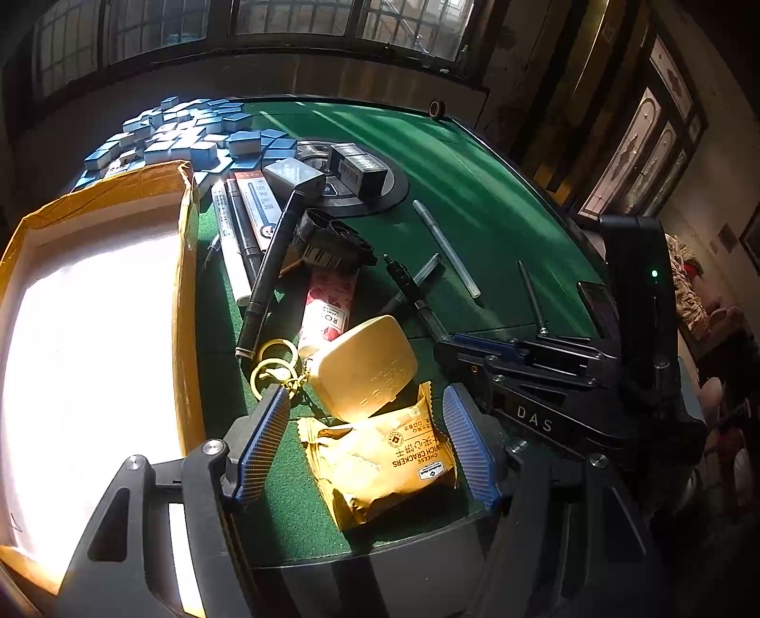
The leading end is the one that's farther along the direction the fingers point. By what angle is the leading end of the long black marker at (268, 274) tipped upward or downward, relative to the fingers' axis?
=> 48 degrees upward
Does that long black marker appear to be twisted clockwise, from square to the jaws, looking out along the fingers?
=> Yes
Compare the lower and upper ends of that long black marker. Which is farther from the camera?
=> The upper end
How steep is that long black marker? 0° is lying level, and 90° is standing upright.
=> 12 degrees
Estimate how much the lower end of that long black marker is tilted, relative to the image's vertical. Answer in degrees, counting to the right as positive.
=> -19
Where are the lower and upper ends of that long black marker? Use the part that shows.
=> (242, 358) and (300, 192)
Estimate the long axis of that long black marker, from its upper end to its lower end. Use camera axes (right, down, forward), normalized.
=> x=-0.11, y=0.88, z=-0.46
